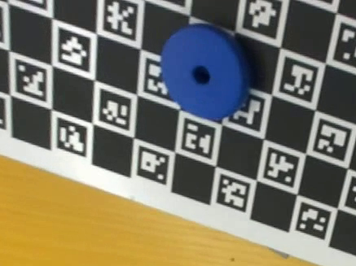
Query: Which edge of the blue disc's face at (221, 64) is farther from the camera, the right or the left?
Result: left
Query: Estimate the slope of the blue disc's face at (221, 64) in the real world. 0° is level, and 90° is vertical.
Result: 4 deg
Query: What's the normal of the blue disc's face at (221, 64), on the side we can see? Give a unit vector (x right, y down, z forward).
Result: [-0.50, 0.22, -0.84]
